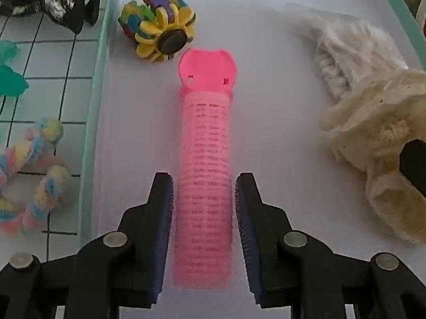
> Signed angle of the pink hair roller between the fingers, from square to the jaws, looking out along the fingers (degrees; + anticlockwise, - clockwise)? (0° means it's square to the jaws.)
-2
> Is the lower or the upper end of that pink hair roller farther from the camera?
the upper end
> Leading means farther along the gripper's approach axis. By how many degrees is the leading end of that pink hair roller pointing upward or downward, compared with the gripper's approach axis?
46° upward
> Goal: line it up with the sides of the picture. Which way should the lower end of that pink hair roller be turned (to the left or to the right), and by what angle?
turn it 2° to the right
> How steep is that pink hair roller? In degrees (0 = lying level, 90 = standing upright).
2°
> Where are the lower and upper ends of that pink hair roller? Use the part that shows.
x=201, y=288 and x=207, y=48
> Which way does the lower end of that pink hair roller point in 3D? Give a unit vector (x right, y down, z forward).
x=-0.01, y=0.95, z=-0.32
